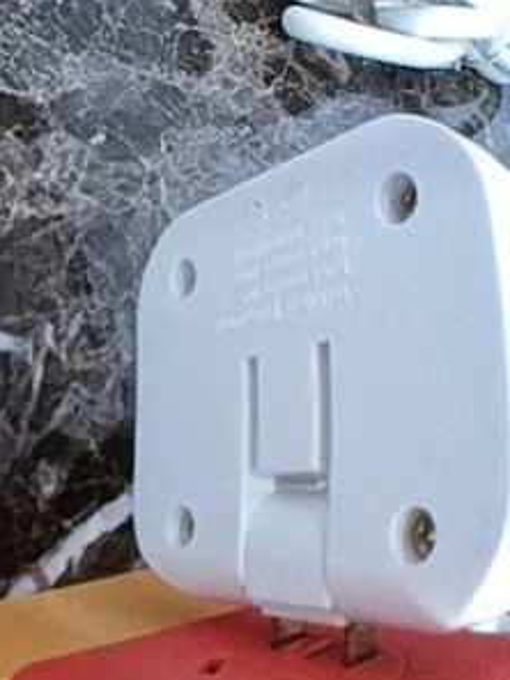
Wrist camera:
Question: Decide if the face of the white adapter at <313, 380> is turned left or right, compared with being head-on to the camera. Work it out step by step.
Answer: Normal (right, down, forward): (-0.71, -0.14, -0.69)
Result: Left.

